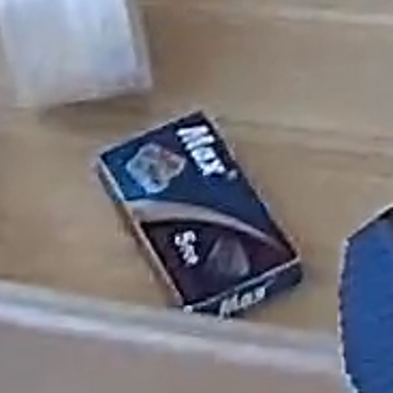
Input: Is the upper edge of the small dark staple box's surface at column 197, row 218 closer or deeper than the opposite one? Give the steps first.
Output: Normal (right, down, forward): x=-0.06, y=-0.58, z=-0.81
Result: deeper
